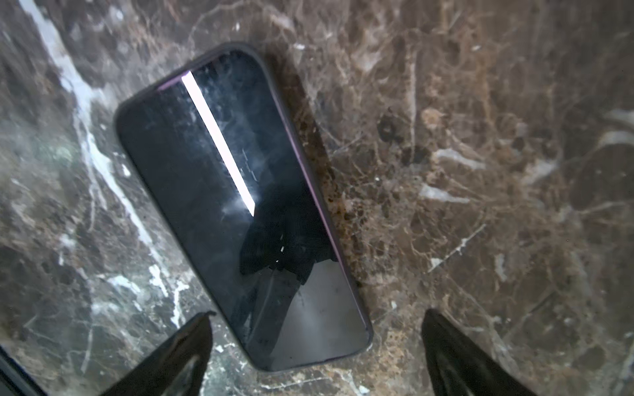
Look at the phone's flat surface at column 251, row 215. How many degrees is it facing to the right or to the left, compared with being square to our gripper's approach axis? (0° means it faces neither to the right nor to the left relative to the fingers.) 4 degrees left
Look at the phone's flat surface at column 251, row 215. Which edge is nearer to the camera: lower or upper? upper
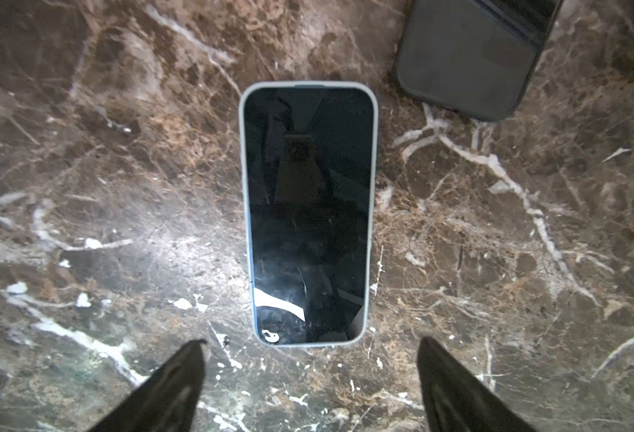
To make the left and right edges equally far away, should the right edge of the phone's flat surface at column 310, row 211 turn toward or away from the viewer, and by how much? turn it 3 degrees toward the viewer
